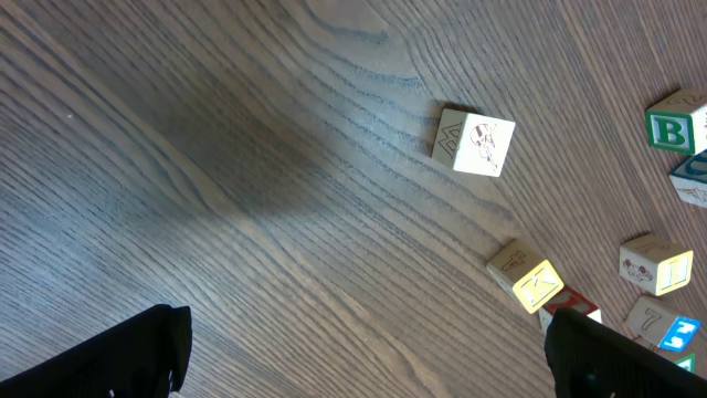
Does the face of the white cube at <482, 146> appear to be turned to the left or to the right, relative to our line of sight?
right
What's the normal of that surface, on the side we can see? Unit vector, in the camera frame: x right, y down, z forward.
(0.21, 0.23, -0.95)
